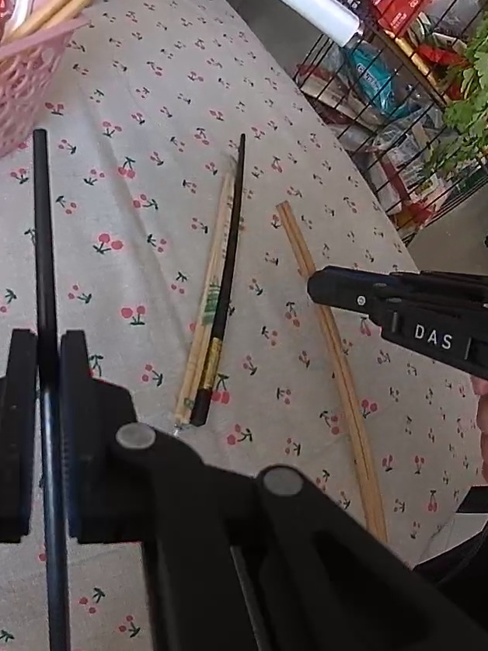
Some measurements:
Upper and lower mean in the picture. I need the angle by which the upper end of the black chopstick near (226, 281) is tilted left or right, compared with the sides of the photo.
9 deg right
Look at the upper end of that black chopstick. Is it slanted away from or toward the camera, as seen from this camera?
away from the camera
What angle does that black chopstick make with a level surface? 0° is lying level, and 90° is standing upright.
1 deg
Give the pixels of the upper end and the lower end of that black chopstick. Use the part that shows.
(243, 133) and (197, 426)
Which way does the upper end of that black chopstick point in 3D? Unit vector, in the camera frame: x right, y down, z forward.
x=0.11, y=-0.83, z=0.54
